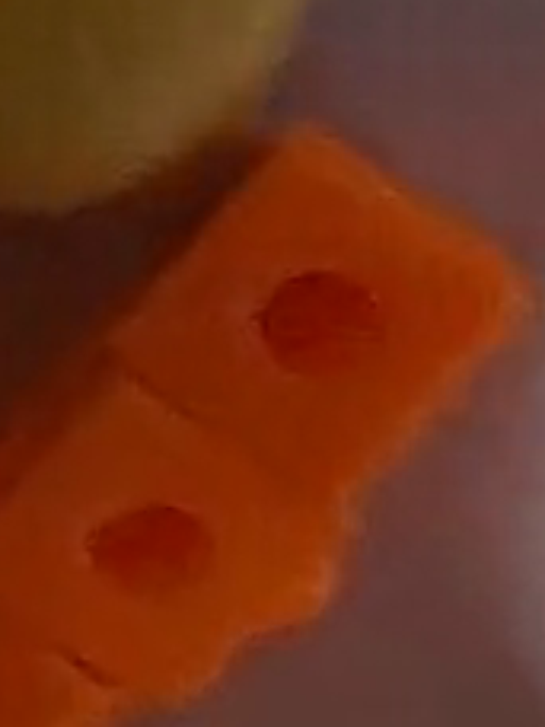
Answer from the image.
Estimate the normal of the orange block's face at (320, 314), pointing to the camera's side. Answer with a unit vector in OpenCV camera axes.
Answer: [-0.02, 0.18, -0.98]
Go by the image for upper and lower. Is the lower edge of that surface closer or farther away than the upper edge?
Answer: Farther away.
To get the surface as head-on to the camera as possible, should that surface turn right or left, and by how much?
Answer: 0 degrees.
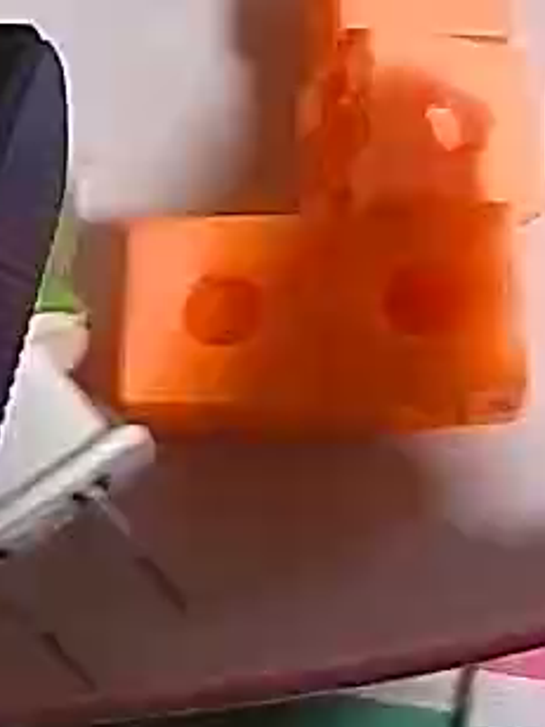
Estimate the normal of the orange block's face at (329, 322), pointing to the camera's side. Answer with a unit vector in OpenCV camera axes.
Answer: [-0.05, -0.17, -0.98]
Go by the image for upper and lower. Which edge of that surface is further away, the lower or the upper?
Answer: Upper.
